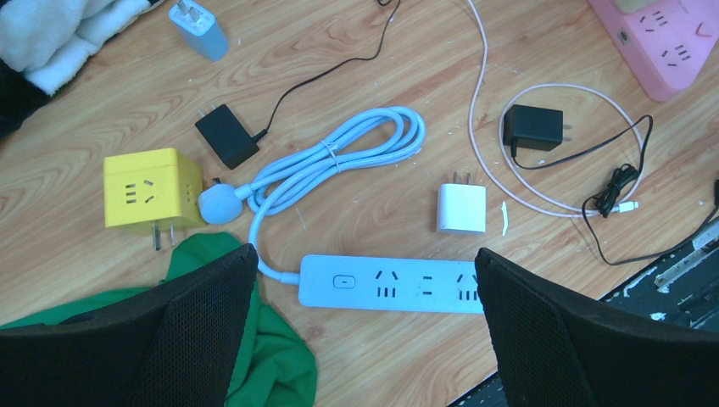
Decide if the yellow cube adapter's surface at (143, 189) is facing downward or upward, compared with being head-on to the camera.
Up
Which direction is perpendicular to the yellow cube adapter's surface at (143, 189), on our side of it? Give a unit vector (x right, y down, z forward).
[0.04, -0.19, -0.98]
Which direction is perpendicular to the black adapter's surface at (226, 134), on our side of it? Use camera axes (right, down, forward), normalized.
[0.02, -0.21, -0.98]
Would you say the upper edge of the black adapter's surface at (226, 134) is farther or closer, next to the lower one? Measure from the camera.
Farther
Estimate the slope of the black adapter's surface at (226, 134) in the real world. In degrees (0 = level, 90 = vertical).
0 deg
